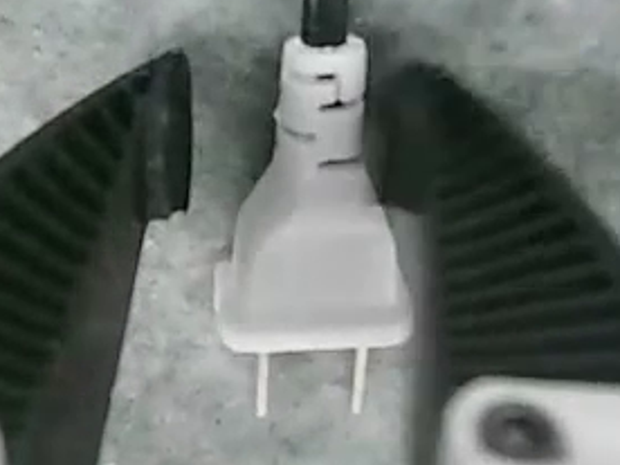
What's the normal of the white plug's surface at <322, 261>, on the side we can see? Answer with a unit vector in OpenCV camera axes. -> x=0.09, y=0.53, z=-0.84
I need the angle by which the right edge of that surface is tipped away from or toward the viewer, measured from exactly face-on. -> away from the viewer by 7°
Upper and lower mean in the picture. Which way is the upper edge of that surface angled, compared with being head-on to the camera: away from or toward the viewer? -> toward the viewer
